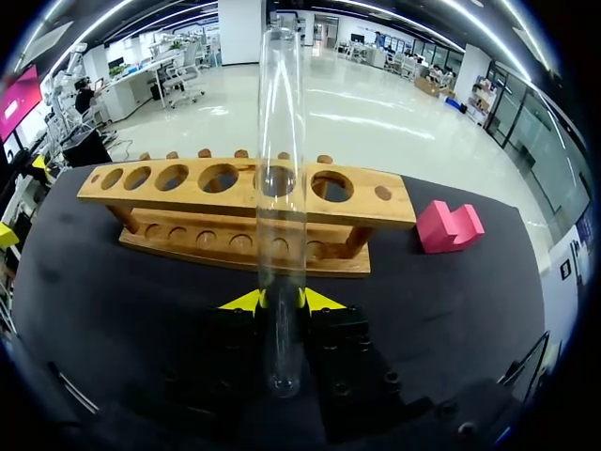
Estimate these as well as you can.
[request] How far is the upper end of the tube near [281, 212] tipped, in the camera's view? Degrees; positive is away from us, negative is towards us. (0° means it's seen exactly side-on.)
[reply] -3
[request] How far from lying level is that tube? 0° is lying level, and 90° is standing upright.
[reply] 38°.
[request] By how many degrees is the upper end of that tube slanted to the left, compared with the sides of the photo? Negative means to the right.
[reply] 0
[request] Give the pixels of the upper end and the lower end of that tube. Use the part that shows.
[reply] [282, 28] and [284, 397]
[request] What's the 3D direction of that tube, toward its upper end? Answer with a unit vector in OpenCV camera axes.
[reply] [0.00, -1.00, -0.08]
